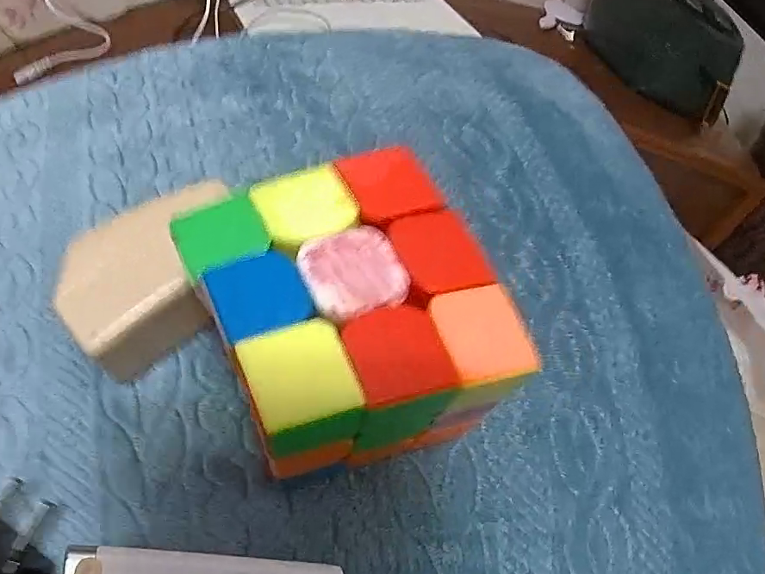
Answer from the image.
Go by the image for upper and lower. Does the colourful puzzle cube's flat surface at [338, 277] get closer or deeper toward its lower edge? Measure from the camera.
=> closer
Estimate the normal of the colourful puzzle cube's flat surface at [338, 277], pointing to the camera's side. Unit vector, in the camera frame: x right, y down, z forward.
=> (0.14, -0.51, -0.85)
